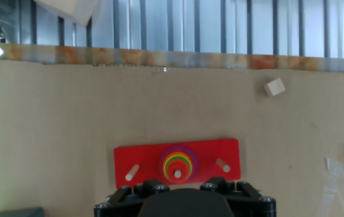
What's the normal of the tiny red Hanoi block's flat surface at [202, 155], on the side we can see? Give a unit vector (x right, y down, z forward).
[-0.01, -0.02, -1.00]
